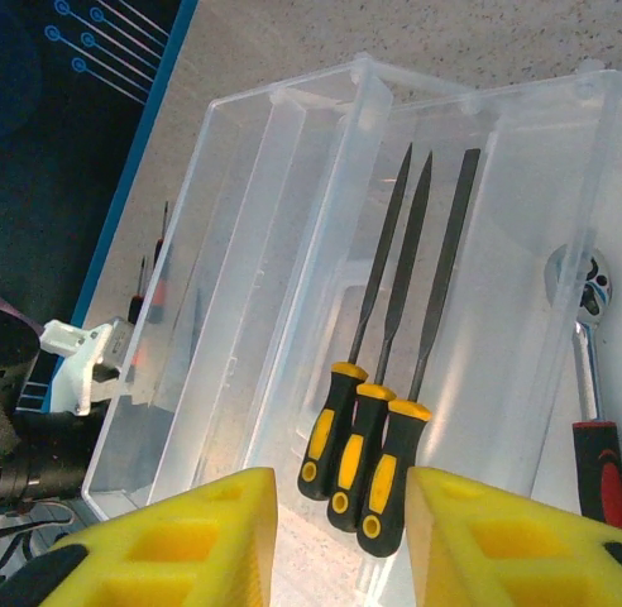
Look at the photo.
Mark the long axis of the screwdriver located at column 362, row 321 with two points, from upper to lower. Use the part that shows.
column 412, row 145 and column 312, row 499

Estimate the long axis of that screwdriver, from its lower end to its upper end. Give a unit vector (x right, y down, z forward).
x=0.29, y=-0.93, z=0.22

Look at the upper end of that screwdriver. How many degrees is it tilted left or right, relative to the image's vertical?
right by 16 degrees

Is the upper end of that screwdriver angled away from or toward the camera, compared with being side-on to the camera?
away

